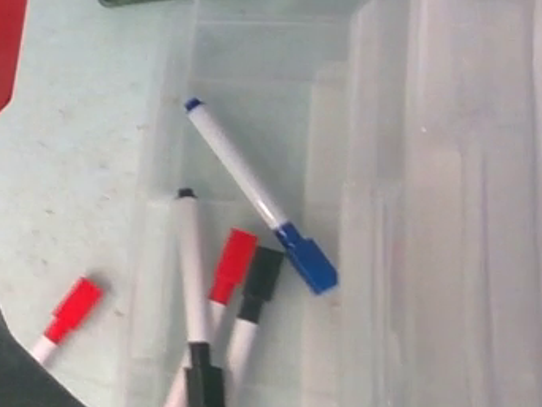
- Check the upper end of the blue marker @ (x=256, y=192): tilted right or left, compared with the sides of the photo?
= left
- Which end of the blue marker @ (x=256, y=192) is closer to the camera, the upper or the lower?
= lower
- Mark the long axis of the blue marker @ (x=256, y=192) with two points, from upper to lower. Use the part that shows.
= (x=187, y=101) and (x=329, y=289)
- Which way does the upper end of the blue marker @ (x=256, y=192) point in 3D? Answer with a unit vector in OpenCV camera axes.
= x=-0.56, y=-0.81, z=0.15
